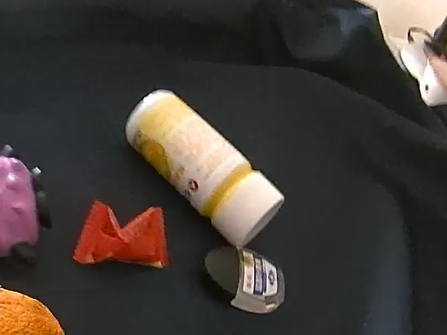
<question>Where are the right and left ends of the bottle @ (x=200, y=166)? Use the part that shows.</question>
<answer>(x=262, y=229) and (x=137, y=105)</answer>
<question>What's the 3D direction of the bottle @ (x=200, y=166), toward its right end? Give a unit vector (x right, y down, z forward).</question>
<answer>(0.70, 0.67, -0.24)</answer>
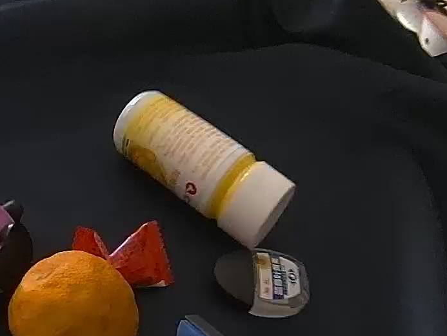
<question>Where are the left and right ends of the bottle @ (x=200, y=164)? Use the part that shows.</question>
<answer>(x=123, y=109) and (x=275, y=221)</answer>
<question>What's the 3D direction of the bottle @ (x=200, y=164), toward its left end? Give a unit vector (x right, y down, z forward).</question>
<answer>(-0.78, -0.56, 0.26)</answer>
